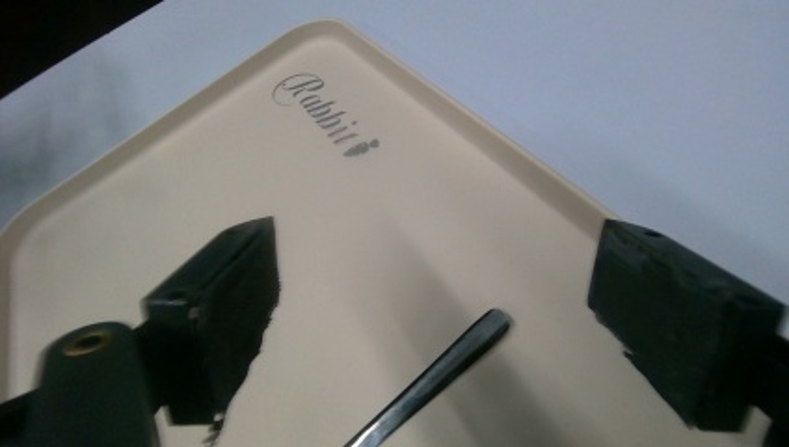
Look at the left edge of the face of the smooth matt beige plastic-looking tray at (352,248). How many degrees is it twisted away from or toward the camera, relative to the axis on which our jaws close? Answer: 17 degrees away from the camera
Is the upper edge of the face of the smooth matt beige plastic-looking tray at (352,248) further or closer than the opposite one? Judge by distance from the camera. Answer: Further
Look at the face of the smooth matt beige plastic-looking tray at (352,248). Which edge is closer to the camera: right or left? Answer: The right edge
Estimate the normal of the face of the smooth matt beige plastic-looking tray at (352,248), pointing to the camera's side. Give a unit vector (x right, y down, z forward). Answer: (-0.28, -0.51, -0.82)
